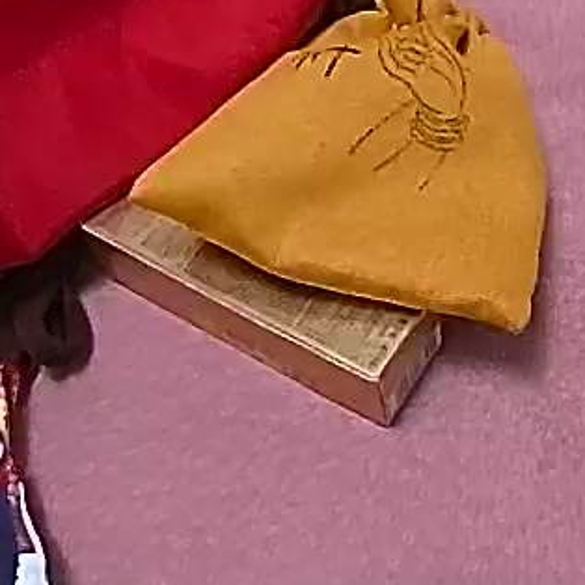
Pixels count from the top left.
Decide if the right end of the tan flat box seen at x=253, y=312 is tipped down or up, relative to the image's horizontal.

down

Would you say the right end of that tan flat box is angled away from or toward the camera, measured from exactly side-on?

toward

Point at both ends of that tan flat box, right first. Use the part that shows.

x=419, y=392 and x=90, y=228

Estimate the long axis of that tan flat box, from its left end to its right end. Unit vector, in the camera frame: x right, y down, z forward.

(0.83, 0.39, -0.39)

